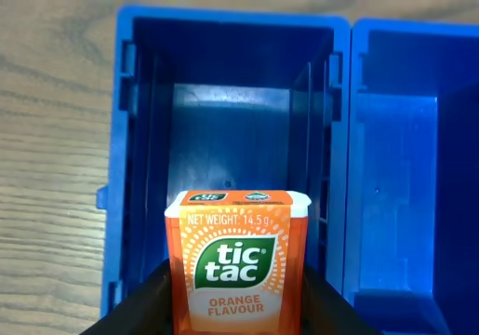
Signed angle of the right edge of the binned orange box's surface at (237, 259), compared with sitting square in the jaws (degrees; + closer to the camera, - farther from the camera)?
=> -2
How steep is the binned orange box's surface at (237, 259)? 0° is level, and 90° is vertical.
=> 13 deg
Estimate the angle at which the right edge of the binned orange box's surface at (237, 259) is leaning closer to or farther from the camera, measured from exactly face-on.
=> 0 deg
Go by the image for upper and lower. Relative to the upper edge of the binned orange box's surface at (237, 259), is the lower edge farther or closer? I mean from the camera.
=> farther
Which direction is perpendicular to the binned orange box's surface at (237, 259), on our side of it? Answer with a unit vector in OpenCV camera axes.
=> [0.00, 0.16, -0.99]
